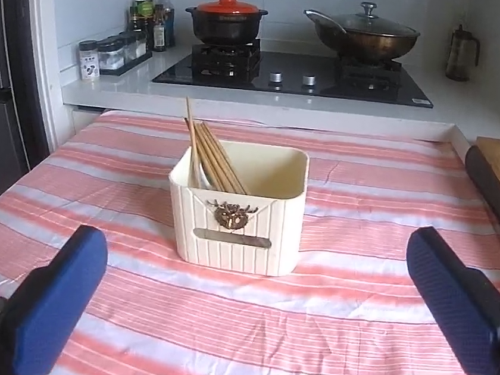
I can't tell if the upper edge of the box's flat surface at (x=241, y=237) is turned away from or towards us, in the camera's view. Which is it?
Towards
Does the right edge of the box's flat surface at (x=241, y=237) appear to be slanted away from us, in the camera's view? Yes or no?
No
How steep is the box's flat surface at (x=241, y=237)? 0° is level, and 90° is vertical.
89 degrees
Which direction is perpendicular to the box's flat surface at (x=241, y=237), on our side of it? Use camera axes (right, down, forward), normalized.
x=-0.18, y=0.55, z=-0.82
